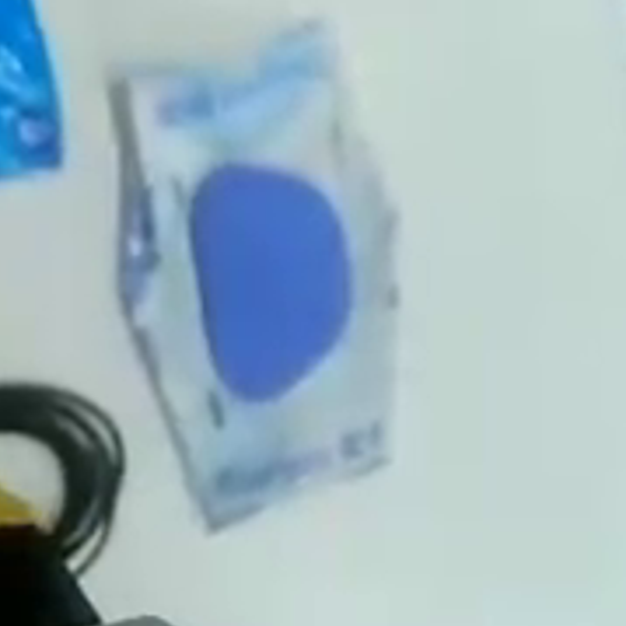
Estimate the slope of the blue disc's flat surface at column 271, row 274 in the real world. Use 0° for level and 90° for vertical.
4 degrees.

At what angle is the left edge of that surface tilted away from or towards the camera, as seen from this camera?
Towards the camera by 16 degrees.

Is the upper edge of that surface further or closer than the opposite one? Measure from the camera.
Closer.

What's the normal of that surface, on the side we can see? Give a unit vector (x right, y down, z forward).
(0.32, 0.22, -0.92)

